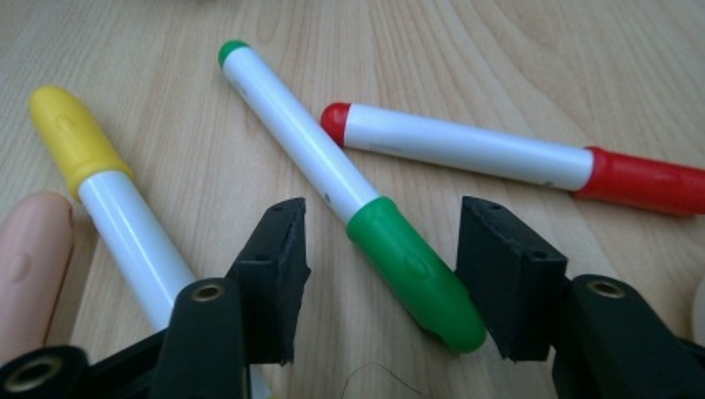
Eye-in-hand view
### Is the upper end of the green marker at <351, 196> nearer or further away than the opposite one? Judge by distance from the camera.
Further away.

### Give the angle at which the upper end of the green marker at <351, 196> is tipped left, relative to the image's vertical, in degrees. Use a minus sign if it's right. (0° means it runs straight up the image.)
40

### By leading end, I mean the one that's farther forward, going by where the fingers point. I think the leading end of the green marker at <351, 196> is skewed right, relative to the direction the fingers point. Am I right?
No.

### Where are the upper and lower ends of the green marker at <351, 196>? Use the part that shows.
<225, 44> and <477, 347>

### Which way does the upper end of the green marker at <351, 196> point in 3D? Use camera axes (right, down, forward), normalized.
(-0.60, -0.72, 0.35)

